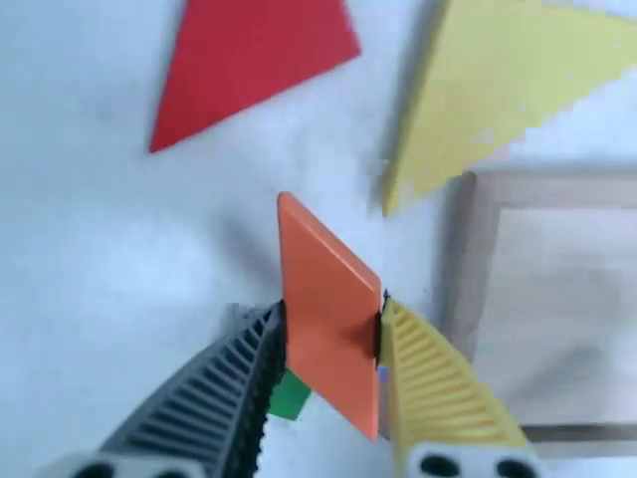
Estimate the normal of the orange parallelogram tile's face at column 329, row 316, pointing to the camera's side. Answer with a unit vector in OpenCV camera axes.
[-0.18, 0.39, -0.90]

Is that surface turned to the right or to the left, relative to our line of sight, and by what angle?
Left by 11°

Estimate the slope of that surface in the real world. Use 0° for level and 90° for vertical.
11°

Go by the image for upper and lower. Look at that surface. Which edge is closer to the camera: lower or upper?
Upper

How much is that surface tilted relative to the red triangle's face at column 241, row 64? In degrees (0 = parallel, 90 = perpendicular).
12°

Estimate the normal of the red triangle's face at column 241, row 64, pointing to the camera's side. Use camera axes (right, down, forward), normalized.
[0.02, 0.42, -0.91]

